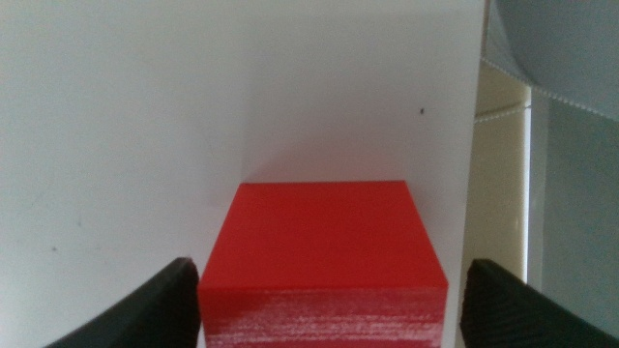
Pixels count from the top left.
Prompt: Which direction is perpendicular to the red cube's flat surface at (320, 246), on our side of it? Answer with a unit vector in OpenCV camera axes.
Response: (-0.03, -0.92, -0.39)

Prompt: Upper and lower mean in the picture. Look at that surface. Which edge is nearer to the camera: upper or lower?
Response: The lower edge

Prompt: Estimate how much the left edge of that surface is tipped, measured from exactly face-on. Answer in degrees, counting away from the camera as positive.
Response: 2

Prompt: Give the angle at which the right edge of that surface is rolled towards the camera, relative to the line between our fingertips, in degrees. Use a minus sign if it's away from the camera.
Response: 2

